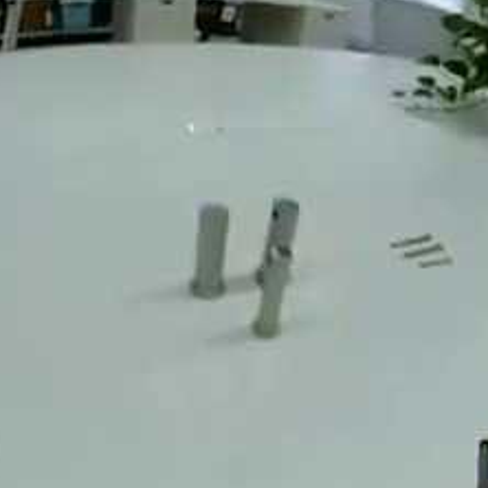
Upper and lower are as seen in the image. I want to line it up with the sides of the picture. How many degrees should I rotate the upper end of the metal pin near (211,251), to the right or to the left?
Turn it 5° left

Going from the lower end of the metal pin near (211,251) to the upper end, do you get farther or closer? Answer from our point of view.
Closer

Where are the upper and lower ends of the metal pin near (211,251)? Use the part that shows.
(215,204) and (207,298)

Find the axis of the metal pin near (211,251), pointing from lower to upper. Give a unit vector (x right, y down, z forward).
x=0.11, y=-0.83, z=-0.54

